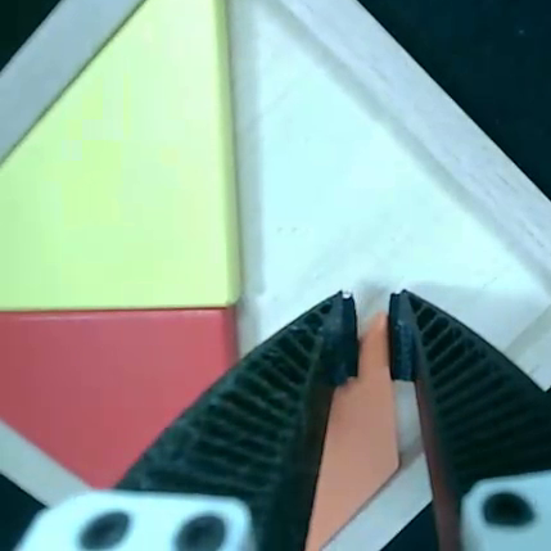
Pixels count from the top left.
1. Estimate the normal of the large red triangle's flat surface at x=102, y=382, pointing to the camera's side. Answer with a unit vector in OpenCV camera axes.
x=-0.15, y=0.28, z=-0.95
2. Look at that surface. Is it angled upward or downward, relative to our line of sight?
Down.
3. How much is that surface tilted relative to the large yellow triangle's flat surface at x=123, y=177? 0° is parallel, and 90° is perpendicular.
1°.
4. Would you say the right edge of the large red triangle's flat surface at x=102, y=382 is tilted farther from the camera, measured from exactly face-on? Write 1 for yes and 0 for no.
0
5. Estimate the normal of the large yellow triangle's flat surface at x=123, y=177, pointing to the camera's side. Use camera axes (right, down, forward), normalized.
x=-0.16, y=0.27, z=-0.95
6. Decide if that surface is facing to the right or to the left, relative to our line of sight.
Left.
